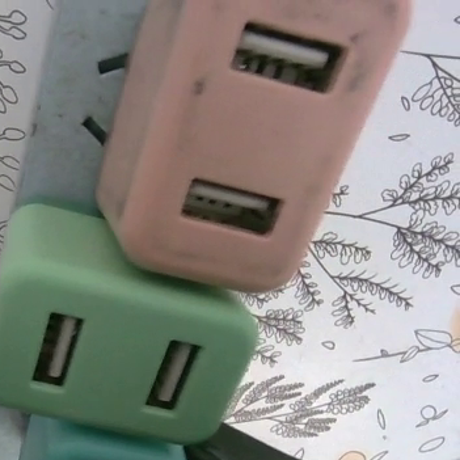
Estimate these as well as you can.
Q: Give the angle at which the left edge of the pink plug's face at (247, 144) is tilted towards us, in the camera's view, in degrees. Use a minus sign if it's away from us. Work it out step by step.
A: Normal (right, down, forward): (0.26, 0.25, -0.93)
Result: 17
